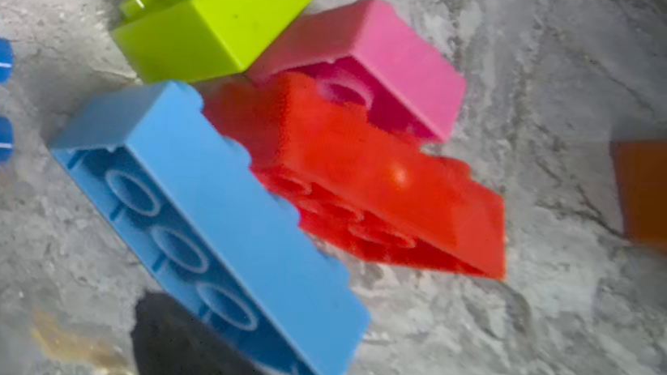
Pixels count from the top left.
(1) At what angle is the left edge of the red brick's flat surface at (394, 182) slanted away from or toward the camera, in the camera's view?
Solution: toward the camera by 54 deg
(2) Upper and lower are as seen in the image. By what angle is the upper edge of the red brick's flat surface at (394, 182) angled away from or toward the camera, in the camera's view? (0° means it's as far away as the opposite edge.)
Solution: away from the camera by 4 deg
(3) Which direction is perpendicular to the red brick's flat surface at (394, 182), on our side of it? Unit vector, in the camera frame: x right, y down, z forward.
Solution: (0.77, -0.02, -0.64)
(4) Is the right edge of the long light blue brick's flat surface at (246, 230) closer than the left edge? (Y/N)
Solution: N
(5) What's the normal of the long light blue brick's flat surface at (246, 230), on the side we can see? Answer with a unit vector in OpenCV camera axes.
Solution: (0.78, -0.04, -0.63)
